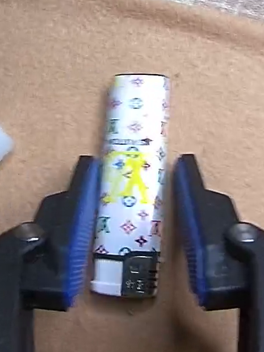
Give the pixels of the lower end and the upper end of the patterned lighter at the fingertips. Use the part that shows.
123,296 and 137,73
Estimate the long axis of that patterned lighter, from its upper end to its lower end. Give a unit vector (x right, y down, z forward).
[-0.06, 0.99, -0.15]
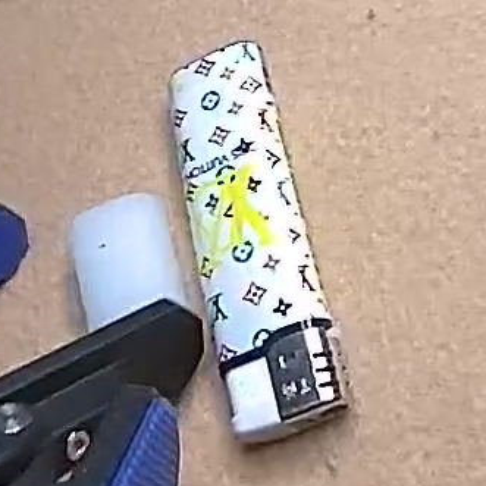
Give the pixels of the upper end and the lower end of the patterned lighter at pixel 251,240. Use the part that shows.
207,48 and 299,431
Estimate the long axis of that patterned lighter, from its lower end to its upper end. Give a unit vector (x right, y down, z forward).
[-0.20, -0.87, 0.45]
